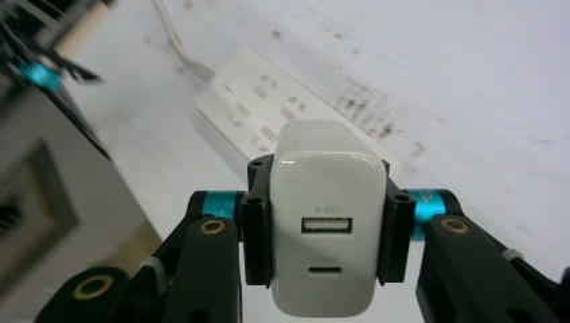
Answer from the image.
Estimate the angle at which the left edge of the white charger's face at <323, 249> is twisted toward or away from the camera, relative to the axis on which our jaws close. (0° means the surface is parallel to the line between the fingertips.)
Away by 1°
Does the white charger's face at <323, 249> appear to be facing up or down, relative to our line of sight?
Down
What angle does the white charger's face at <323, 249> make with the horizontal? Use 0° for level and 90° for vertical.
39°
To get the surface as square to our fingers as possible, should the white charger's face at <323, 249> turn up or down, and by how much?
Turn it down by 1°
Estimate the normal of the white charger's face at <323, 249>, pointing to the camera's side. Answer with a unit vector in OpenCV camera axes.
[-0.02, 0.29, -0.96]
